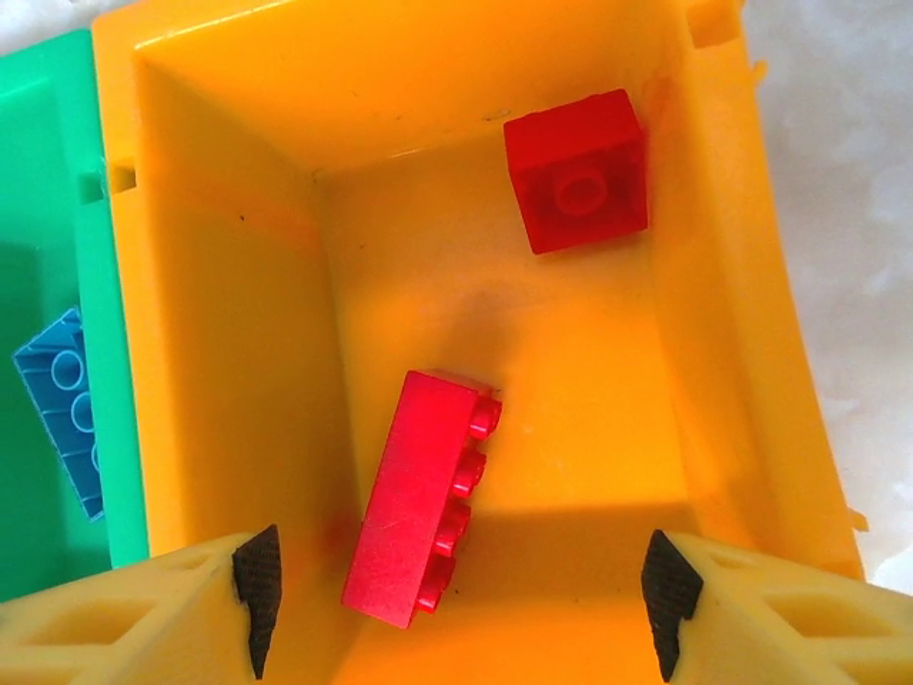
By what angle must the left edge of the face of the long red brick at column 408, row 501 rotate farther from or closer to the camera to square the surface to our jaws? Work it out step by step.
Normal (right, down, forward): [-0.19, -0.06, -0.98]
Line between the fingertips: [1.00, 0.00, 0.00]
Result: turn it 11 degrees closer to the camera
